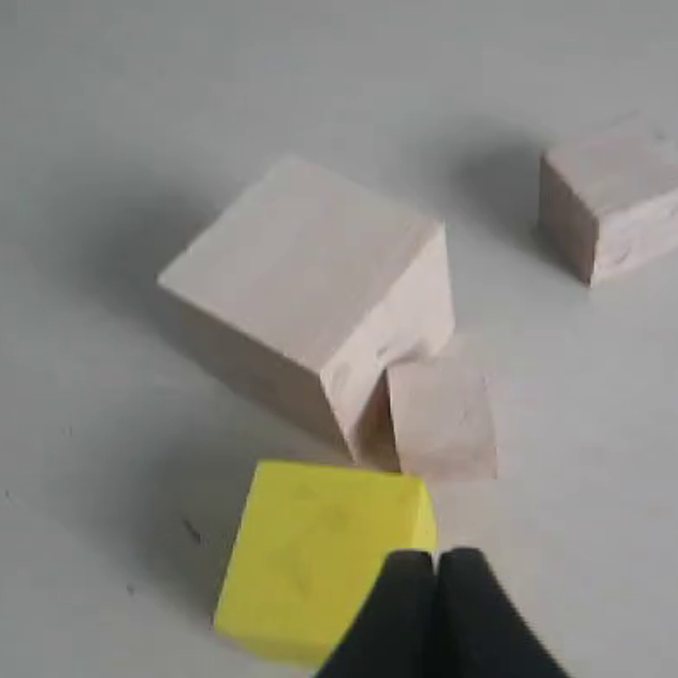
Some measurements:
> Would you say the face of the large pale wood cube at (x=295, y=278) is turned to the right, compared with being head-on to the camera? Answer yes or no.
No
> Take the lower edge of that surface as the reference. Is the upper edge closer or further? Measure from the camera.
Further
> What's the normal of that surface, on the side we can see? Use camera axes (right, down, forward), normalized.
x=-0.15, y=-0.55, z=-0.82
